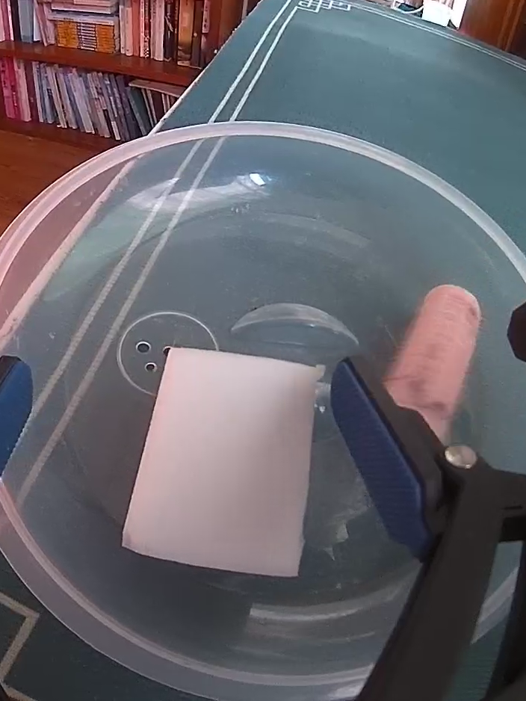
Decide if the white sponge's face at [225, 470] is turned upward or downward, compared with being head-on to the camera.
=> upward
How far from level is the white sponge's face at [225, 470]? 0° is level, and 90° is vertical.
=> 3°
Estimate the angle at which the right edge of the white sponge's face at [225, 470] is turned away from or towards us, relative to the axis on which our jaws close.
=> away from us by 1°
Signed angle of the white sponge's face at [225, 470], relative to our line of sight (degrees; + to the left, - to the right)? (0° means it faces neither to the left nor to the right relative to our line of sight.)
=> -7
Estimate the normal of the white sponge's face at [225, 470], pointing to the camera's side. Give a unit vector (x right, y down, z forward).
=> (0.17, -0.45, -0.87)
